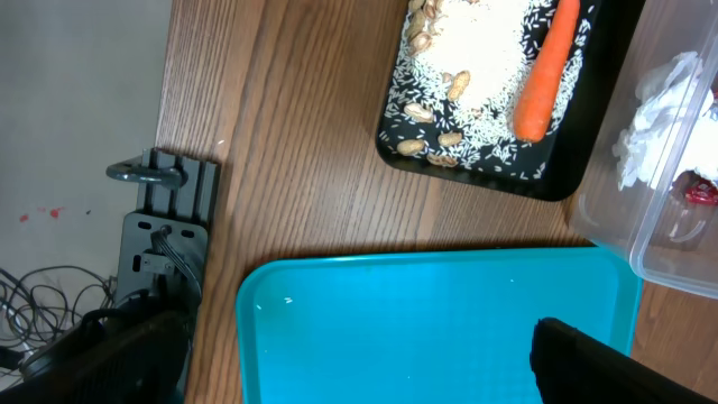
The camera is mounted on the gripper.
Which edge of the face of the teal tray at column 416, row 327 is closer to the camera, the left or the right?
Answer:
left
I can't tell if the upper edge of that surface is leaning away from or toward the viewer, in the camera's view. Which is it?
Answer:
toward
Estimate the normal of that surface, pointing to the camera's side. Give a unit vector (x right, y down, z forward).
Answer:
x=0.09, y=0.22, z=-0.97
